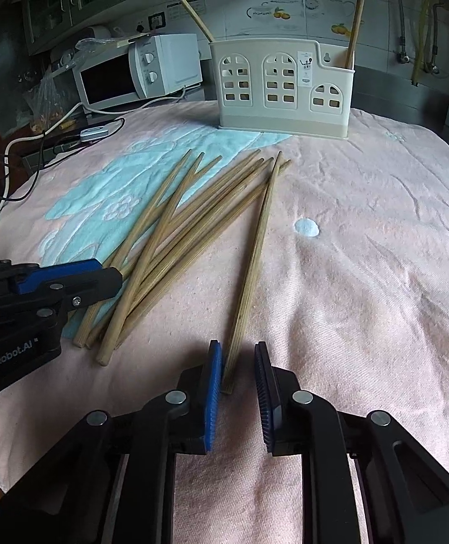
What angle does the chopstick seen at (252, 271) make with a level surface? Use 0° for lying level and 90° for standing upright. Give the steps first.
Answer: Ends: upper (278, 151); lower (223, 392)
Axis, lower to upper (right, down, forward): x=0.24, y=-0.76, z=0.60
Up: x=-0.11, y=-0.64, z=-0.76
Result: 1°
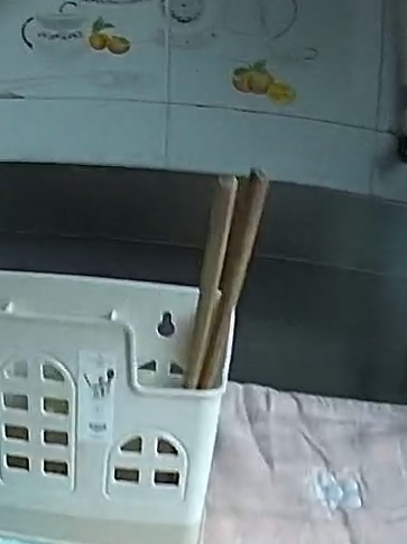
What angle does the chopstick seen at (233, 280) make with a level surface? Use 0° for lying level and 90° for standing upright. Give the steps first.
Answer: Ends: upper (258, 169); lower (205, 390)
Axis, lower to upper (right, down, forward): x=0.14, y=-0.71, z=-0.69
Up: x=0.09, y=-0.96, z=-0.28
Result: 62°
